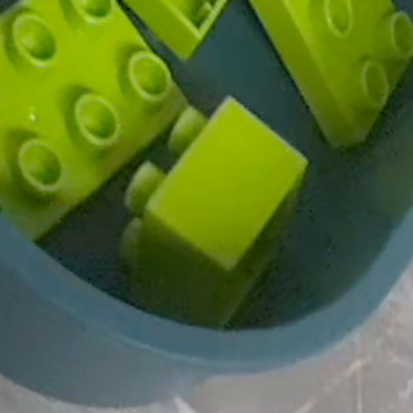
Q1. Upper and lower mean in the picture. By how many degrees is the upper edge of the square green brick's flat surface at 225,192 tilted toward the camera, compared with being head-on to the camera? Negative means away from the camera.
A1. -33

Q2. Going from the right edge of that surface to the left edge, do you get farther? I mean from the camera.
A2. no

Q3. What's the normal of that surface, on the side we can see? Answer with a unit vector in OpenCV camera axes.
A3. [0.17, -0.53, -0.83]

